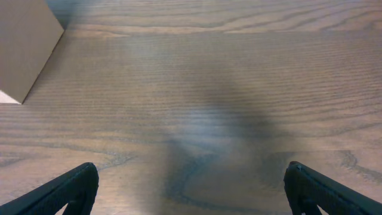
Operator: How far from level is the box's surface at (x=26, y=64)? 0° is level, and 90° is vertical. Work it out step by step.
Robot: Normal (right, down, forward): [0.99, 0.10, 0.04]
Up: [-0.01, -0.50, -0.86]
Result: 85 deg.
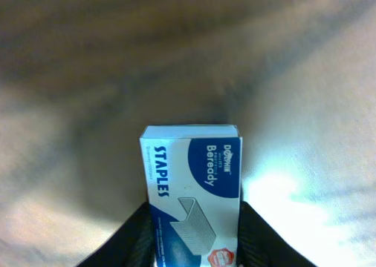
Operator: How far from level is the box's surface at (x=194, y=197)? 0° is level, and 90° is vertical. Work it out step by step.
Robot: Normal (right, down, forward): [-0.06, 0.31, -0.95]
Up: [-0.01, 0.33, -0.95]
Result: 3 deg.
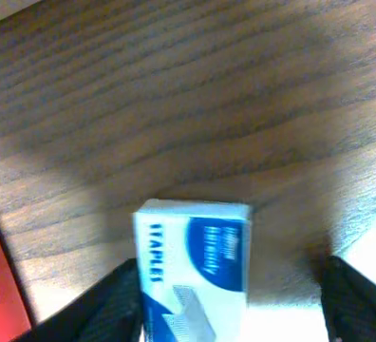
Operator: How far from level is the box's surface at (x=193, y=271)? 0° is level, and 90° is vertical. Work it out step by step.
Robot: Normal (right, down, forward): [-0.23, 0.20, -0.95]
Up: [-0.21, 0.20, -0.96]
Result: 1 deg.
